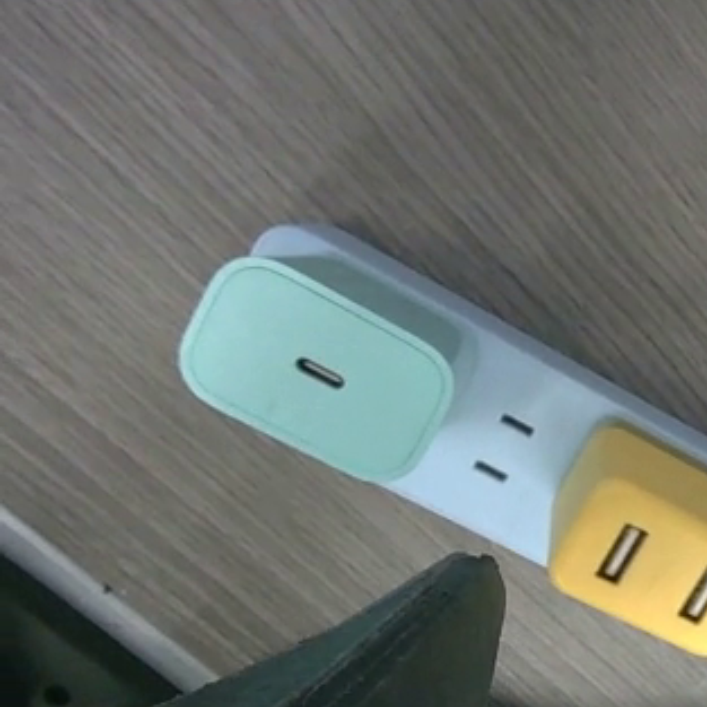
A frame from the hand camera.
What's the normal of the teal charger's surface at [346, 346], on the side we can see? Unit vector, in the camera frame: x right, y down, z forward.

[-0.23, 0.14, -0.96]

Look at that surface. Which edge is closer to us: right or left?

Right.

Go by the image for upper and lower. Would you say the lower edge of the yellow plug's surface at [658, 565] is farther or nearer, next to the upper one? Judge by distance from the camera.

Farther.

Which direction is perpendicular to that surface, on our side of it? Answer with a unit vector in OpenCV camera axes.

[-0.26, 0.20, -0.94]

